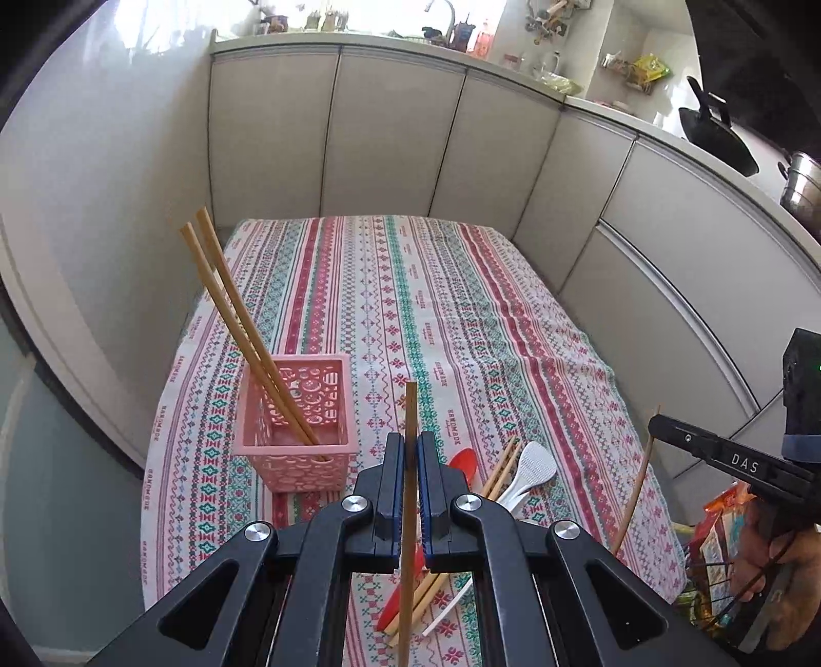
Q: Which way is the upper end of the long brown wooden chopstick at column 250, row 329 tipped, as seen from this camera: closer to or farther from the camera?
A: Closer to the camera
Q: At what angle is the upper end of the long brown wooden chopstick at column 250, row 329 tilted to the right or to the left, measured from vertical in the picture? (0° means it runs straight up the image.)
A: To the left by 26°
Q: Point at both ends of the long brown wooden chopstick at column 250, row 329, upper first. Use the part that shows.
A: column 199, row 209 and column 316, row 445
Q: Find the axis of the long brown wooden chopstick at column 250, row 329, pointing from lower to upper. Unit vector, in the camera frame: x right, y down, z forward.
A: (-0.30, -0.87, -0.39)
